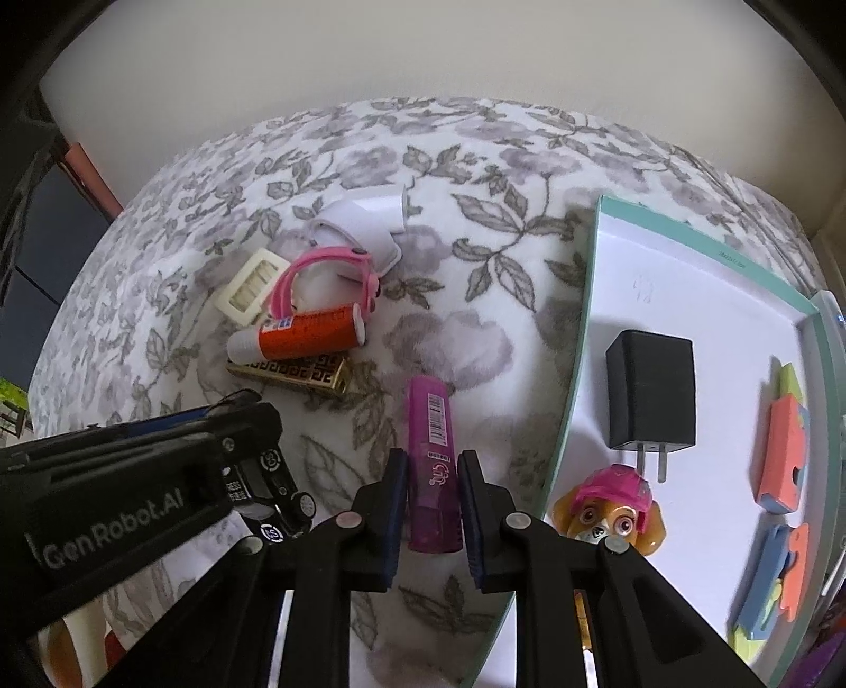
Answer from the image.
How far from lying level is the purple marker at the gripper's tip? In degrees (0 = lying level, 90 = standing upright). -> 12 deg
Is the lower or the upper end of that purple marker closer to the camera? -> the lower end
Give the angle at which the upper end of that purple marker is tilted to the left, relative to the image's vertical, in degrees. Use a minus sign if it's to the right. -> 3
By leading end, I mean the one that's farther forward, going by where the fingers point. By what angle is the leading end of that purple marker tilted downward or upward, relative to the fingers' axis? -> upward by 40 deg
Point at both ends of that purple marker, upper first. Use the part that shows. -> x=428, y=375 and x=436, y=553
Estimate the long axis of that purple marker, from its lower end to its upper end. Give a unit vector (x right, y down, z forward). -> x=-0.03, y=-0.77, z=0.64
